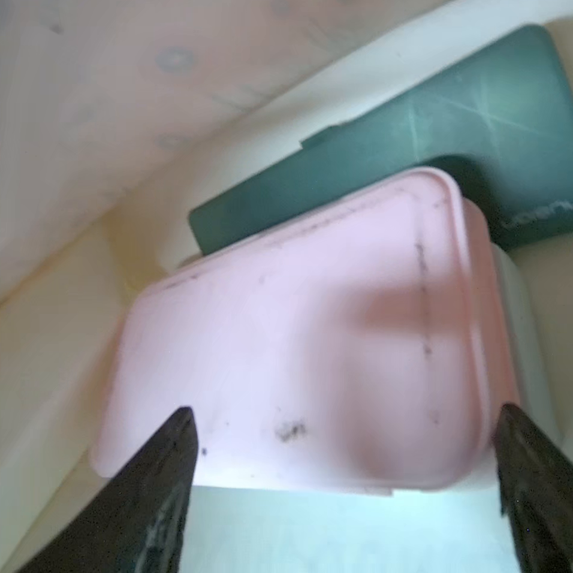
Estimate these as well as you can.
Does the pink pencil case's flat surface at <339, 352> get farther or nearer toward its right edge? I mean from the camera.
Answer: nearer
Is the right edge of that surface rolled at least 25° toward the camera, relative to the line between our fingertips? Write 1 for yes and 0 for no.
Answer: 1
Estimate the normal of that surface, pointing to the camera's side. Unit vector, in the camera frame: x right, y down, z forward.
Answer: x=-0.70, y=-0.21, z=-0.68
